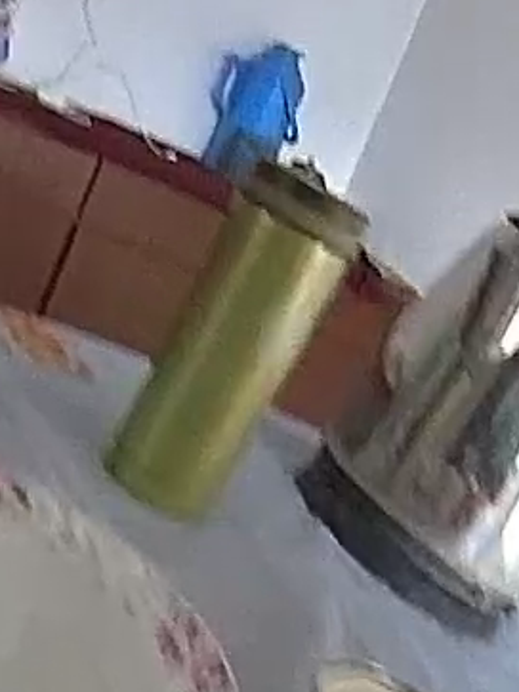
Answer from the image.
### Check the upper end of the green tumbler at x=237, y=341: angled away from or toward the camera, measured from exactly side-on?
toward

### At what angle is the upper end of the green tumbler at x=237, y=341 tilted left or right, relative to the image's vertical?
right by 27°

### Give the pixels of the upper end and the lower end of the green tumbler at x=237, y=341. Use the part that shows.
x=318, y=176 and x=150, y=505

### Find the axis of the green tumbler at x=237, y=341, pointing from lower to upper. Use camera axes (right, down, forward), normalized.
x=0.49, y=-0.85, z=-0.18

